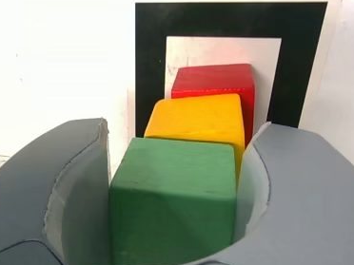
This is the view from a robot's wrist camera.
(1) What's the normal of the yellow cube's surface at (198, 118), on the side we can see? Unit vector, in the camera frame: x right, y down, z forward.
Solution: [-0.07, -0.89, -0.46]
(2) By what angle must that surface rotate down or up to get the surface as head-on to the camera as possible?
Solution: turn it 65 deg down
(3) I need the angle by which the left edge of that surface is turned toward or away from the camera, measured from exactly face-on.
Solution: 6 deg away from the camera
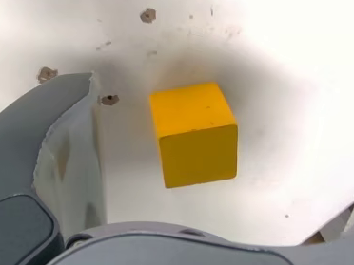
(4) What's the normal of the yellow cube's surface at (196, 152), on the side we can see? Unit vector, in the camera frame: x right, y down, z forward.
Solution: [0.17, 0.56, -0.81]
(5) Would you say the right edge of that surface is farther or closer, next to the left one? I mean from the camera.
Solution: farther
